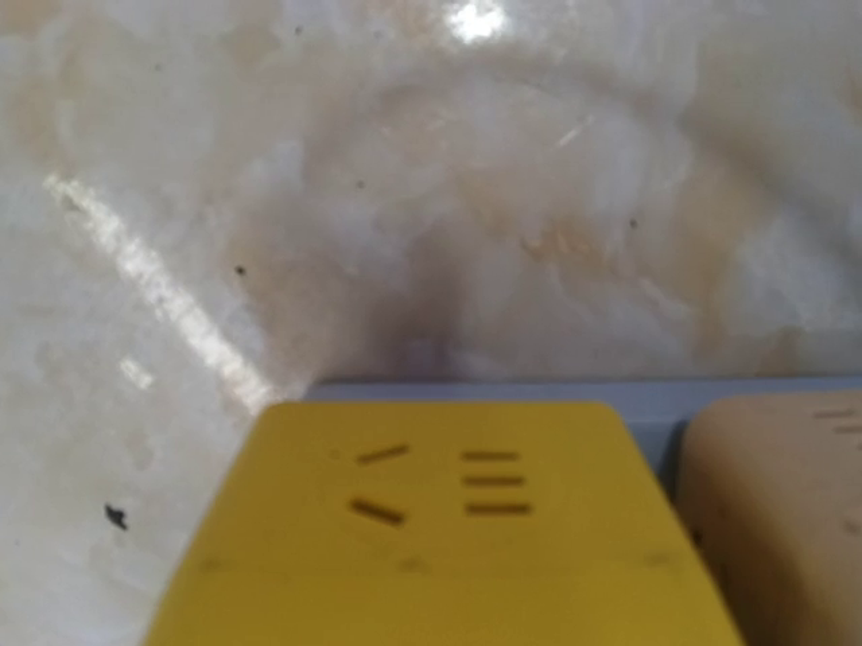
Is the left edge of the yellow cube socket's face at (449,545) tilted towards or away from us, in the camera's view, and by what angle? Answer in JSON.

{"direction": "towards", "degrees": 3}

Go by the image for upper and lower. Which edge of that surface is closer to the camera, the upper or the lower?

The lower edge

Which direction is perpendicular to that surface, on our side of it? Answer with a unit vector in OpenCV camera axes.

[0.01, -0.95, -0.31]

